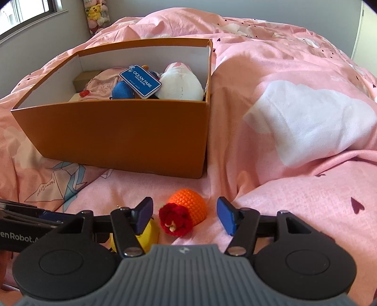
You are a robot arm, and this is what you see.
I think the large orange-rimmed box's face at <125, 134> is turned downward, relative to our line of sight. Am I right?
yes
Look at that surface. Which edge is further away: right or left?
left
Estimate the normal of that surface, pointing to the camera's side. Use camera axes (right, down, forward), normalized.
[-0.13, 0.78, -0.62]
